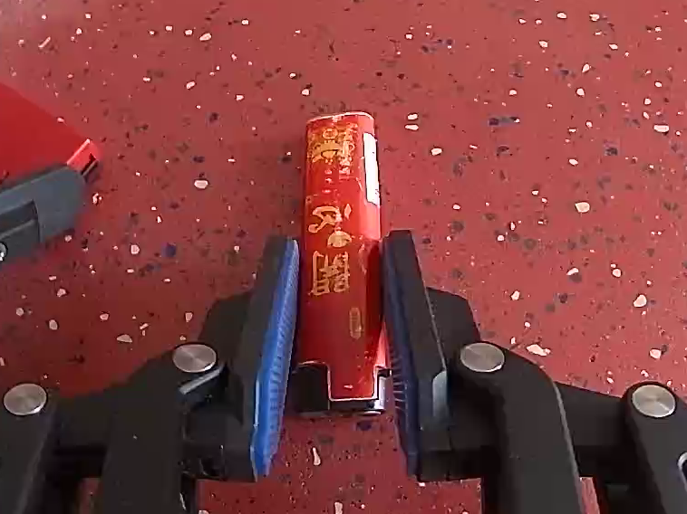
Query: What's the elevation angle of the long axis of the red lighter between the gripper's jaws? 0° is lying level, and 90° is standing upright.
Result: 2°
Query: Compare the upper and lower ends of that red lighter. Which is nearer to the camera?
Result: lower
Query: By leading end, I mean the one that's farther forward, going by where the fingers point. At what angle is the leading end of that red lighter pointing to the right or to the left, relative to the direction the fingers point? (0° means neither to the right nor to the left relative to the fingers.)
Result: 0°
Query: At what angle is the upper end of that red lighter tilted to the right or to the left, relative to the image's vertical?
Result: 0°
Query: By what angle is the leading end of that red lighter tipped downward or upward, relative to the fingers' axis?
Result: 34° up
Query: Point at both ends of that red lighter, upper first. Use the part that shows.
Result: (341, 112) and (338, 414)
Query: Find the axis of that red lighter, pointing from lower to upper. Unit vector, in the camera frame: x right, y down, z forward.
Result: (0.00, -0.90, 0.44)
